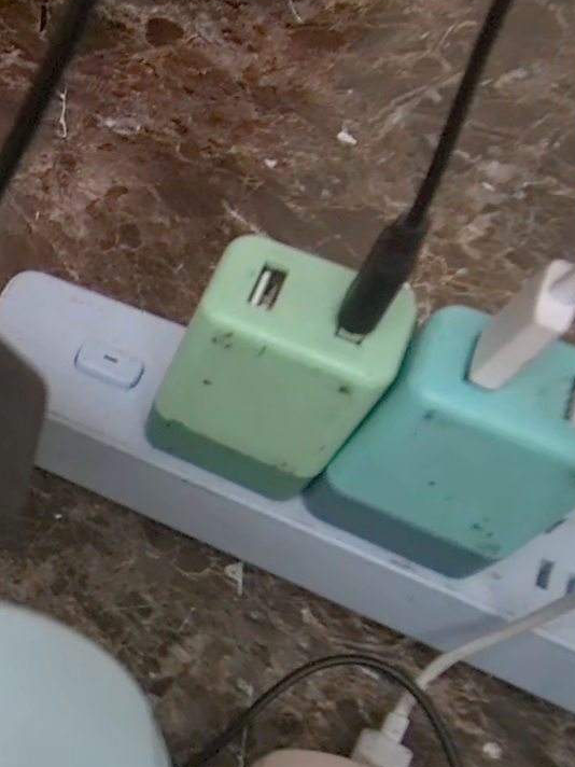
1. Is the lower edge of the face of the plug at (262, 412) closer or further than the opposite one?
further
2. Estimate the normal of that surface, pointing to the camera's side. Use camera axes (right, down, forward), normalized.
x=-0.25, y=0.68, z=-0.69
